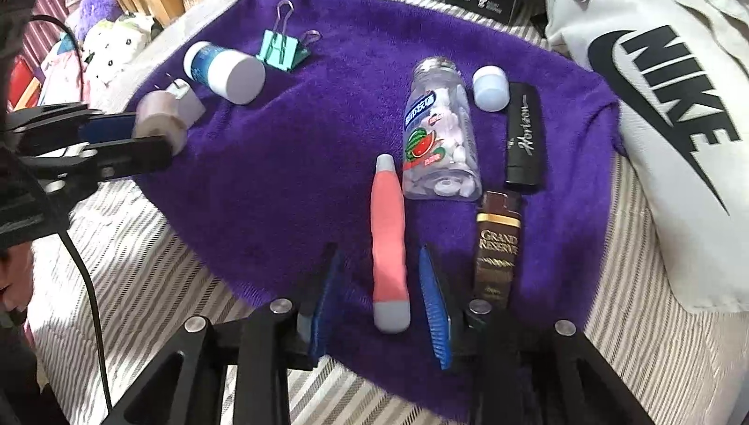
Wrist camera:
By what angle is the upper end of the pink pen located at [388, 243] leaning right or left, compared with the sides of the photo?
Left by 3°
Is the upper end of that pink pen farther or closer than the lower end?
Farther
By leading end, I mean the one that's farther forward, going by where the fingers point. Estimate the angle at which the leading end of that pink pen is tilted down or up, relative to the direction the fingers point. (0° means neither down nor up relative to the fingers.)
Up by 47°
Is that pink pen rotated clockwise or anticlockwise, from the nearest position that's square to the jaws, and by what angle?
Anticlockwise by 3°
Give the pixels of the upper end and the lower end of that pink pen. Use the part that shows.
[384, 154] and [392, 333]
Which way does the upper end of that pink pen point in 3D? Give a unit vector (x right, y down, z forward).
[-0.02, -0.93, 0.36]
